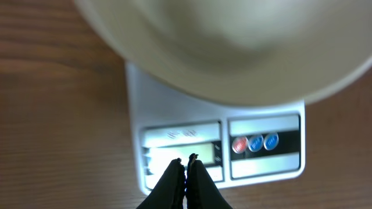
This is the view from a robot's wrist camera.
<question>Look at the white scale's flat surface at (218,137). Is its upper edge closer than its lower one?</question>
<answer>Yep</answer>
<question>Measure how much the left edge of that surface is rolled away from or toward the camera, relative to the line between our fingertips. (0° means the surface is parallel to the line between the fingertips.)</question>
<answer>Toward by 7°</answer>
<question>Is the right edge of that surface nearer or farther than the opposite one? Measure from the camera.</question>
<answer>Farther</answer>
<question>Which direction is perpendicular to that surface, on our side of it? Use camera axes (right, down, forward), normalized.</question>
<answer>x=0.11, y=0.08, z=-0.99</answer>
